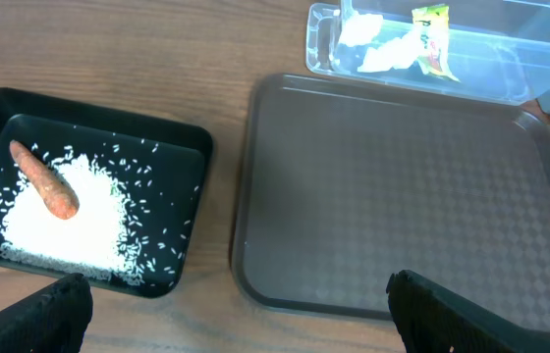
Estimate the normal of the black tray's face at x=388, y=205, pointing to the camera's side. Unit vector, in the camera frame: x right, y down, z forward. x=0.17, y=-0.40, z=-0.90
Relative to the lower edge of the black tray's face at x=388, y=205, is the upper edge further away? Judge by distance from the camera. Yes
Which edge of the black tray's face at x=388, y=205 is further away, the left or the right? The right edge
